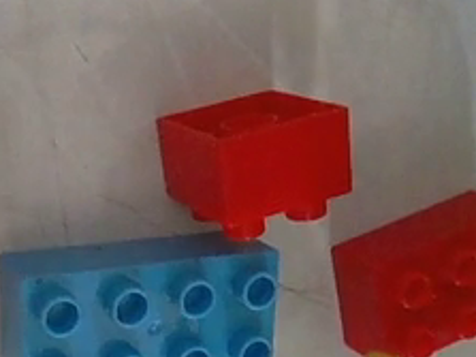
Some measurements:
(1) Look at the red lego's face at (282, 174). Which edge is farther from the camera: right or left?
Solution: Right
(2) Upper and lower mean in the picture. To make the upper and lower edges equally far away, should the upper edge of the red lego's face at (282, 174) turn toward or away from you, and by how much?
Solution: Turn it away from me by 13 degrees
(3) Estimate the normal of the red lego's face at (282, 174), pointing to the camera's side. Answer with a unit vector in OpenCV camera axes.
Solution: x=0.48, y=0.19, z=-0.86
